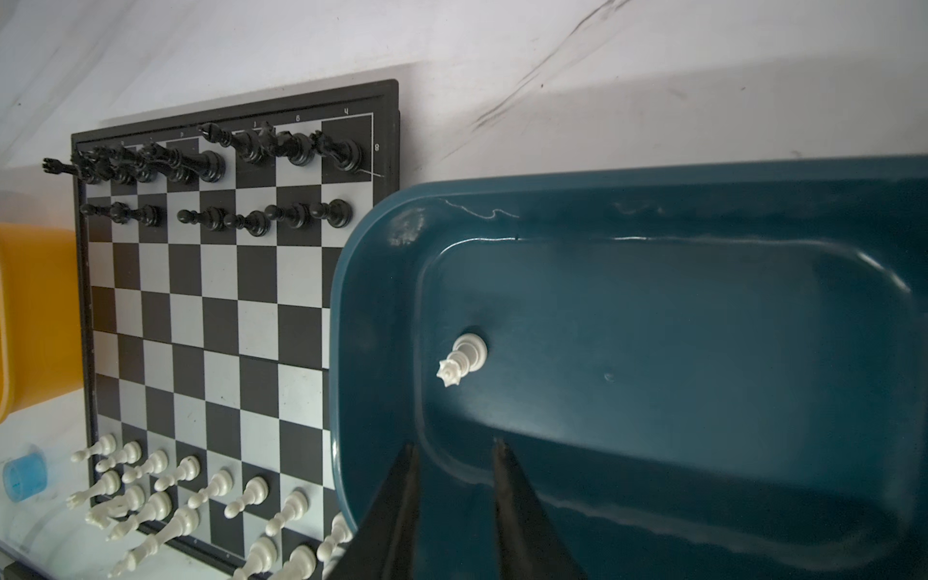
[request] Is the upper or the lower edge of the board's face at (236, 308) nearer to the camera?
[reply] Upper.
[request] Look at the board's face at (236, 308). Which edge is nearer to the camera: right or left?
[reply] Right.
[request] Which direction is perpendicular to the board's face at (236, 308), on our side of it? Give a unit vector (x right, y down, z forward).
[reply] x=-0.29, y=0.09, z=-0.95
